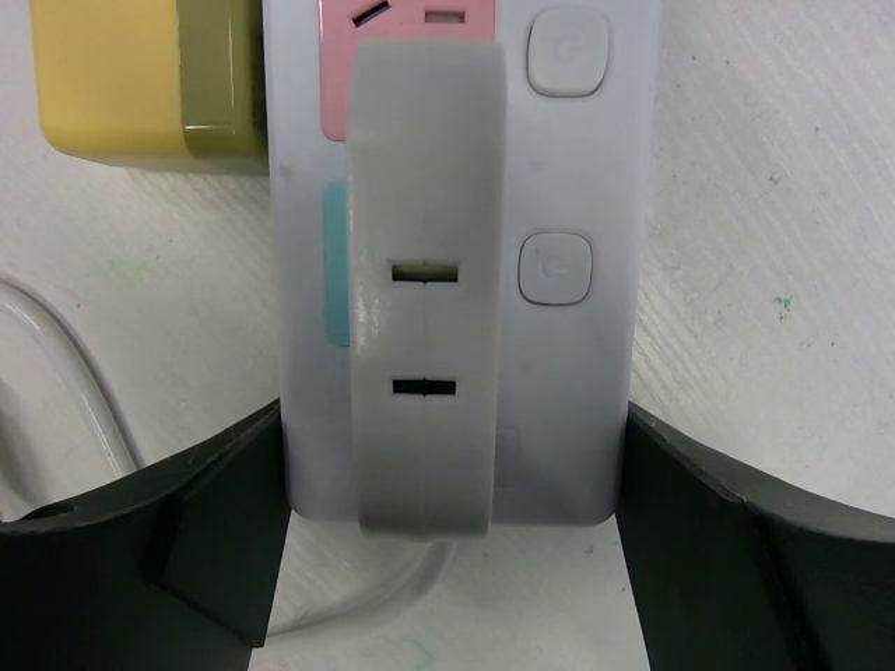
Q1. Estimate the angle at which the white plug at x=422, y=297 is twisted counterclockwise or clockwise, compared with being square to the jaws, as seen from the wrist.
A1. 0°

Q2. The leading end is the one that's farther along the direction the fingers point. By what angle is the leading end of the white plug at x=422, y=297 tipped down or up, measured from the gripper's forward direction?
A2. 52° up

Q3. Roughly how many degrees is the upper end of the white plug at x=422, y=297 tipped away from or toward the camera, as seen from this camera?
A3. 9° toward

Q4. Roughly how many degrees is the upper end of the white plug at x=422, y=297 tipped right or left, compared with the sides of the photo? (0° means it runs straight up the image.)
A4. 1° left

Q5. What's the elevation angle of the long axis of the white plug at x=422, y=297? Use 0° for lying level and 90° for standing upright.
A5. 3°

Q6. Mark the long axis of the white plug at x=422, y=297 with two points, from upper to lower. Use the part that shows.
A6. x=419, y=40 and x=426, y=537

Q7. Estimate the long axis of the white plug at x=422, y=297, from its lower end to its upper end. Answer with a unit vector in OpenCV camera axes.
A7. [0.00, -0.98, -0.19]

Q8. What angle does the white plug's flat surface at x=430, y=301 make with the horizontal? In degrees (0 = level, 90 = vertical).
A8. 3°

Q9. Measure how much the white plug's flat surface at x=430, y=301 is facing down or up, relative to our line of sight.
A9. 8° down

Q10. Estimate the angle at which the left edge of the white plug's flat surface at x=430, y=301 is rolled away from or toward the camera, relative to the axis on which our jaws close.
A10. 2° toward

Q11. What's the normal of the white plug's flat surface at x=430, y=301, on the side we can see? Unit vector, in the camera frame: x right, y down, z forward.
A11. [0.02, 0.19, -0.98]

